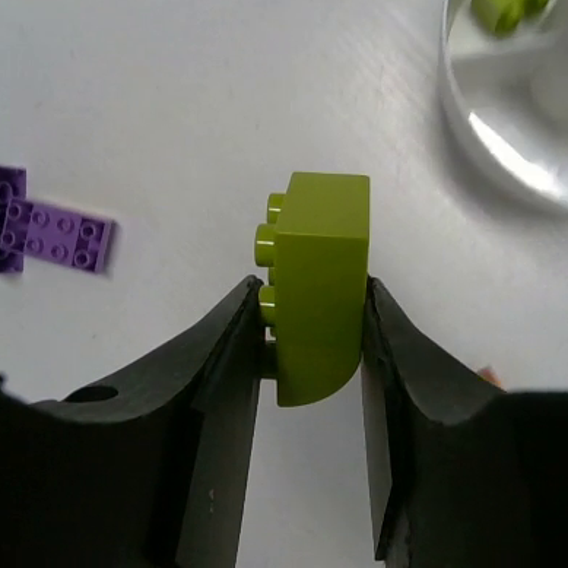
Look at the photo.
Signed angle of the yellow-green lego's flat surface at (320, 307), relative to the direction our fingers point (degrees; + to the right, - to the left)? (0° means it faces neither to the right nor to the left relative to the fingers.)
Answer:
-2
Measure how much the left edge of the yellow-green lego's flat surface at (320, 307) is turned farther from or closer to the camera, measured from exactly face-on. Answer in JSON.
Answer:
{"direction": "farther", "degrees": 5}
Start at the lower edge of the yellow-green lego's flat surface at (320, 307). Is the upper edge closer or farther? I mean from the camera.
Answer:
Closer
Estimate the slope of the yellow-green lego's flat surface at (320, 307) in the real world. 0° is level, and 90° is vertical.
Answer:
28 degrees
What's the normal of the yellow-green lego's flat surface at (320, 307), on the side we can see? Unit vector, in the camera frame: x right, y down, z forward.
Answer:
x=-0.12, y=0.55, z=-0.83
